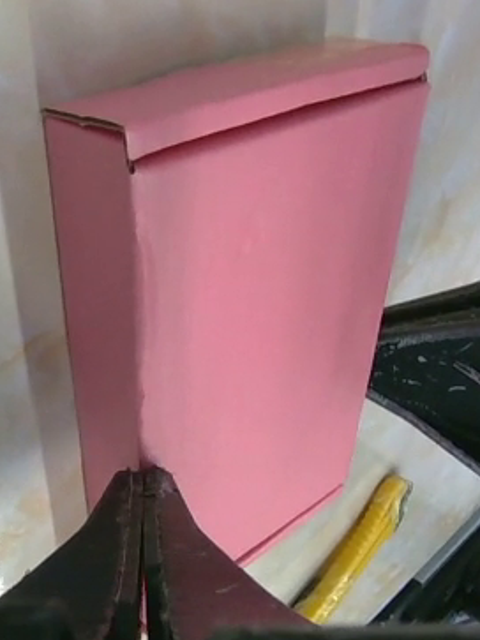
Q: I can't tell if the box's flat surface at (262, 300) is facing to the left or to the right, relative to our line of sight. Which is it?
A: Right
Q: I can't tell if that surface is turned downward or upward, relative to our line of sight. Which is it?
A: Down
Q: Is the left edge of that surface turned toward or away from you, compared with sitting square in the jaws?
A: Toward
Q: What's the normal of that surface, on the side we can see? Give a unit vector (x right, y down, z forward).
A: x=0.71, y=0.38, z=-0.59
